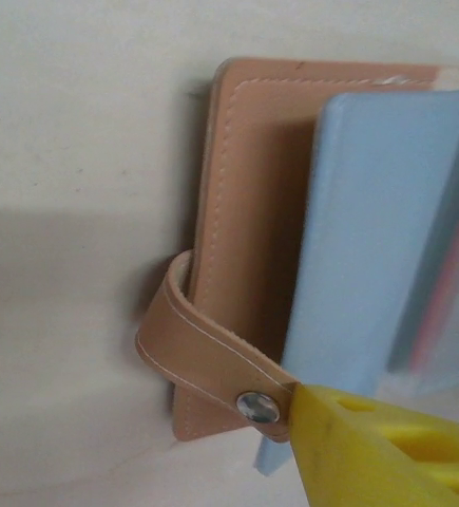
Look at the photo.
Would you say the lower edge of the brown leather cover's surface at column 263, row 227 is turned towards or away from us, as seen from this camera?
Away
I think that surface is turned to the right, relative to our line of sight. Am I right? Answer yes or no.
Yes
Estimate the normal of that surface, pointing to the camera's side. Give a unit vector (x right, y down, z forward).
[0.64, 0.35, -0.68]
